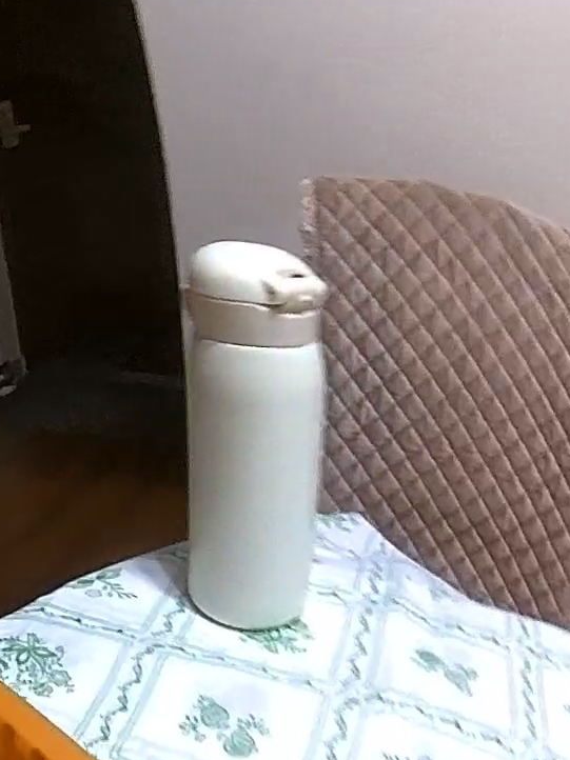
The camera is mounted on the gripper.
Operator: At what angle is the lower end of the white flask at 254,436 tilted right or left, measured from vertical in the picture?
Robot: 0°
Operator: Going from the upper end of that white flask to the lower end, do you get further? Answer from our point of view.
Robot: Yes
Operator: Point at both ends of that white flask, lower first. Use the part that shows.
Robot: 244,631 and 245,242
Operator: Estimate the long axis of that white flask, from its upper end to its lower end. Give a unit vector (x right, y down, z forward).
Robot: (-0.05, 0.96, 0.28)
